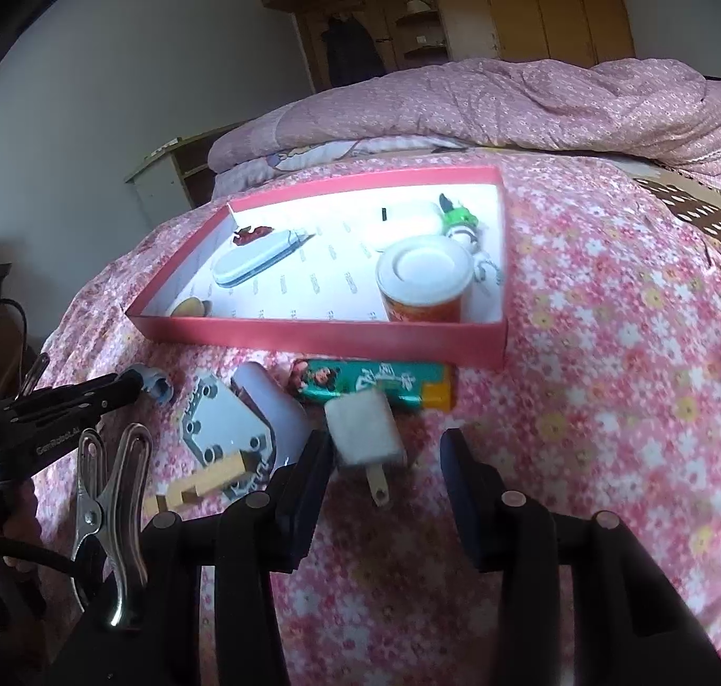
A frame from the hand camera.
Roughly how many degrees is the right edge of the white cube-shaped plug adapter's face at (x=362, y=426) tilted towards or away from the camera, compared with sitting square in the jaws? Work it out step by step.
Normal (right, down, forward): (-0.20, -0.59, -0.78)
Line between the fingertips: (1.00, 0.00, -0.08)
Result: Towards by 8°
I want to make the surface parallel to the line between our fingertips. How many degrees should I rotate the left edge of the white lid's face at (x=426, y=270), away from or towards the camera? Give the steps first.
Normal (right, down, forward): (-0.29, -0.51, -0.81)
Line between the fingertips: (1.00, 0.00, -0.08)
Result: Turn it towards the camera by 13°
